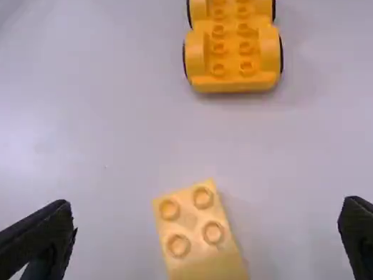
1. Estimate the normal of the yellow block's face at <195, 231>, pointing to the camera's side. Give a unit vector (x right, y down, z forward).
(-0.10, -0.45, -0.89)
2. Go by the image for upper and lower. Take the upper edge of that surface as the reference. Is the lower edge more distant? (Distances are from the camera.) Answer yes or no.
No
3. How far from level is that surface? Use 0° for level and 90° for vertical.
6 deg
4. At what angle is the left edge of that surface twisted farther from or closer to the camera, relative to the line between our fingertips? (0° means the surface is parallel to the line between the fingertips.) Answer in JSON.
{"direction": "farther", "degrees": 2}
